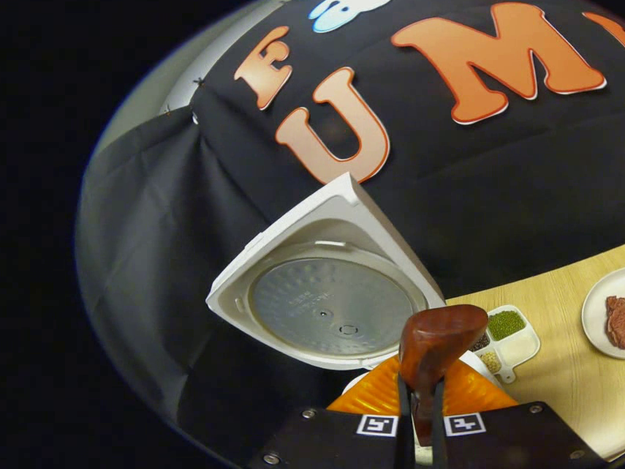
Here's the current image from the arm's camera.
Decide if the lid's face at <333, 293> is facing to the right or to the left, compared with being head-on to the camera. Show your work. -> Normal (right, down, forward): x=-0.26, y=0.50, z=-0.82
Result: Left.
